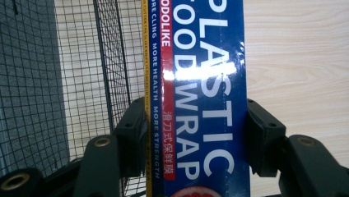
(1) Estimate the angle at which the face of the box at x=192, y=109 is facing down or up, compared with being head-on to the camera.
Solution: 1 degree up
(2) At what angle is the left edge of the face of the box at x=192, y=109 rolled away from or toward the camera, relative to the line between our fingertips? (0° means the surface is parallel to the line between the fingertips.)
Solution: 8 degrees toward
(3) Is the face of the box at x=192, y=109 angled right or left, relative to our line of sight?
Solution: right
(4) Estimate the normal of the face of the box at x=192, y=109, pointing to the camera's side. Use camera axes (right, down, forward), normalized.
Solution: [0.14, -0.08, -0.99]
